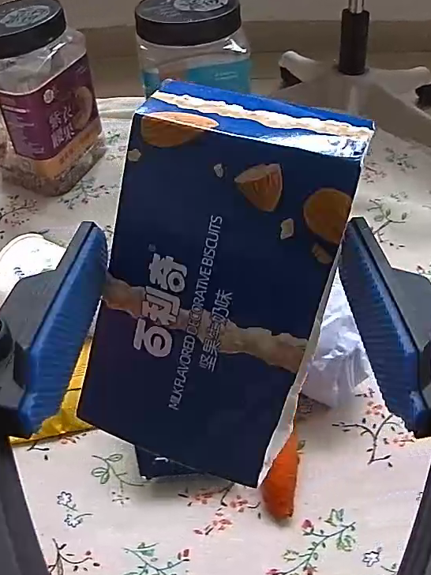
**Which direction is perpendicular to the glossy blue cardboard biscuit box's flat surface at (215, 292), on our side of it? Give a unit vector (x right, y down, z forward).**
(-0.25, 0.29, -0.92)

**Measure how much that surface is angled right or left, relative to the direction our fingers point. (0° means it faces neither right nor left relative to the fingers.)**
left by 15 degrees

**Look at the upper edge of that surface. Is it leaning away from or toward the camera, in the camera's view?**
toward

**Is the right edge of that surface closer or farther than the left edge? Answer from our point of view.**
closer

